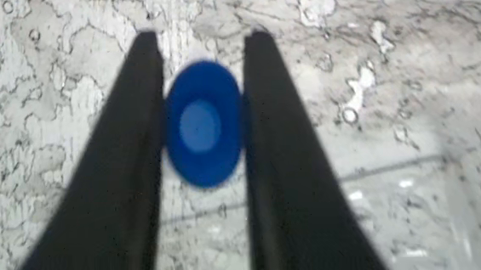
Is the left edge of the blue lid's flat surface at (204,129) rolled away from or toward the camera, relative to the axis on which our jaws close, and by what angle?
Away by 6°.
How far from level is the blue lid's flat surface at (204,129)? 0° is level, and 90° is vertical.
37°.
